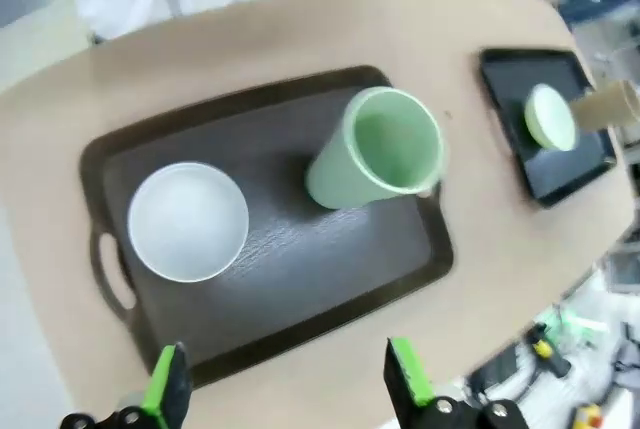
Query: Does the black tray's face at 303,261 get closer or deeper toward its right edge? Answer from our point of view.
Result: deeper
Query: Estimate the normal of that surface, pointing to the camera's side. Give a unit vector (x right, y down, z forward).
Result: (0.28, -0.15, -0.95)
